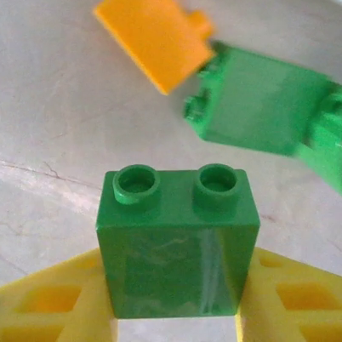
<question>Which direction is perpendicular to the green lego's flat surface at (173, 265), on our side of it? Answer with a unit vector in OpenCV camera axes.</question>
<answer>[0.02, 0.63, -0.78]</answer>
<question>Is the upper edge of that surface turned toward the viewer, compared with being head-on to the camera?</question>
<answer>yes</answer>
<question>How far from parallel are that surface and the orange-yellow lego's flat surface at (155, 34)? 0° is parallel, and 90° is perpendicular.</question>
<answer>18°</answer>
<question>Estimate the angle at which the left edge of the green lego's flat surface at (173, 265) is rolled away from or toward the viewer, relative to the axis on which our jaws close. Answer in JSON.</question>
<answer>{"direction": "toward", "degrees": 1}</answer>
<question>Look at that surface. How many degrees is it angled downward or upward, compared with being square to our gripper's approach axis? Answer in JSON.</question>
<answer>{"direction": "down", "degrees": 7}</answer>
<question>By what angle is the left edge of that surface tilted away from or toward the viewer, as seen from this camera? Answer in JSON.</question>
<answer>{"direction": "toward", "degrees": 2}</answer>
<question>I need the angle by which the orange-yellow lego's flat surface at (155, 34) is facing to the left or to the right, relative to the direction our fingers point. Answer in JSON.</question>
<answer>{"direction": "right", "degrees": 14}</answer>
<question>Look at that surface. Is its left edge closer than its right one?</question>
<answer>yes</answer>
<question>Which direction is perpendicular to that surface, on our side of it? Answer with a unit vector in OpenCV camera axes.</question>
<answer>[0.24, 0.43, -0.87]</answer>
